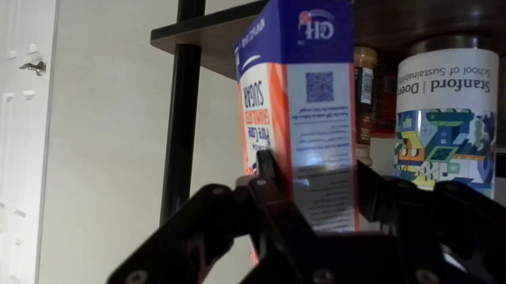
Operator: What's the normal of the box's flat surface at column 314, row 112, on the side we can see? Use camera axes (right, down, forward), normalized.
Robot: x=0.22, y=0.07, z=-0.97
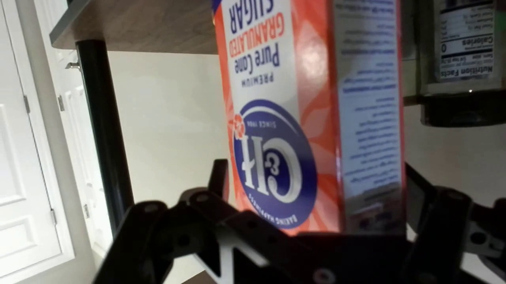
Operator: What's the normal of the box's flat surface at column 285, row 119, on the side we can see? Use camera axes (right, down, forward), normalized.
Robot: x=-0.84, y=0.15, z=-0.52
